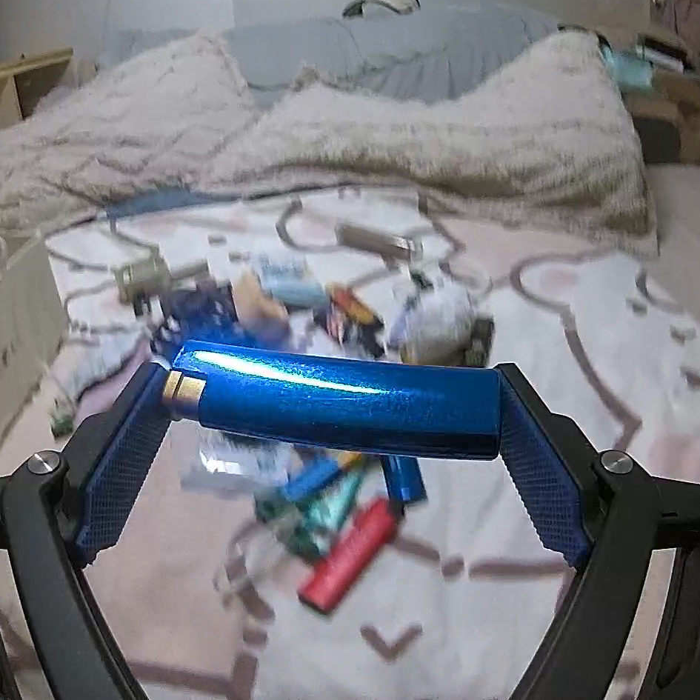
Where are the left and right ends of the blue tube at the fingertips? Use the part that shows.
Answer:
(168, 373) and (501, 421)
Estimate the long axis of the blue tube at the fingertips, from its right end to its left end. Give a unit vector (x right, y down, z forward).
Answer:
x=-0.99, y=-0.13, z=0.04
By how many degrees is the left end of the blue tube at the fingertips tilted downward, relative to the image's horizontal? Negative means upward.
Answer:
-8
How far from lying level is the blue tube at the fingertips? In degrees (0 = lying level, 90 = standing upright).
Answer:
9°
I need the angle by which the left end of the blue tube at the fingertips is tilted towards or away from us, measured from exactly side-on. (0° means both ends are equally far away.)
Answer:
4° away from us
